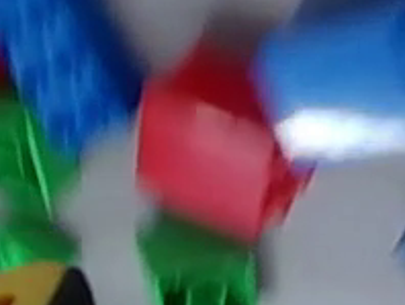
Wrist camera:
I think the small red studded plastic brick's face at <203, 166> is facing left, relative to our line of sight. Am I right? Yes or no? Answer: Yes.
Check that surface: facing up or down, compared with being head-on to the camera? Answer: Down.
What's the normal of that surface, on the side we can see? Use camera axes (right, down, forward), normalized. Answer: x=-0.46, y=0.51, z=-0.72
